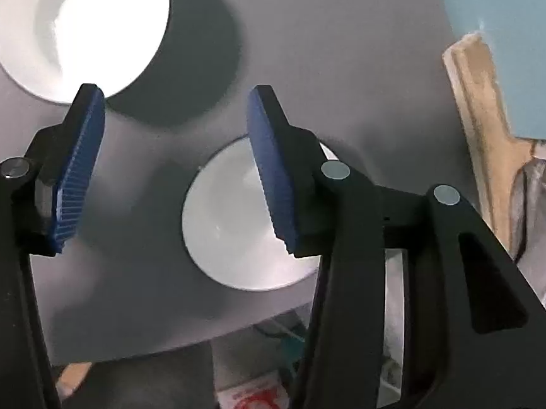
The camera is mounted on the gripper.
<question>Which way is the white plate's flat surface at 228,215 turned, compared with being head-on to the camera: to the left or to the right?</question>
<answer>to the right</answer>
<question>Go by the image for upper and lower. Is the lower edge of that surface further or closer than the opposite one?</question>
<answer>further</answer>
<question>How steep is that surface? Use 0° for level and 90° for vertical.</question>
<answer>6 degrees</answer>
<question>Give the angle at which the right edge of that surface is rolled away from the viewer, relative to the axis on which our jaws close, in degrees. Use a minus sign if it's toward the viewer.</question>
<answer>3</answer>
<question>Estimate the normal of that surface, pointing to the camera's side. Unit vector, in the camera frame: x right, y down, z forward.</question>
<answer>x=0.28, y=0.37, z=-0.89</answer>
